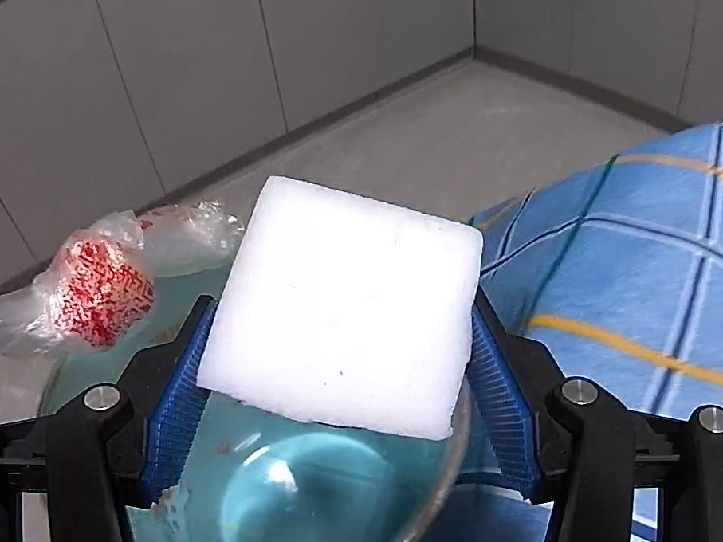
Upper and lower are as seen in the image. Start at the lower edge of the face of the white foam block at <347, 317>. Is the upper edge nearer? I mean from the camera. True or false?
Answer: False.
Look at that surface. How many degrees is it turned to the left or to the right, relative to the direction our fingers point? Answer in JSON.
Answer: {"direction": "right", "degrees": 6}
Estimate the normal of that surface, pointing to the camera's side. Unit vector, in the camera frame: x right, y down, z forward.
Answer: (0.13, -0.31, -0.94)
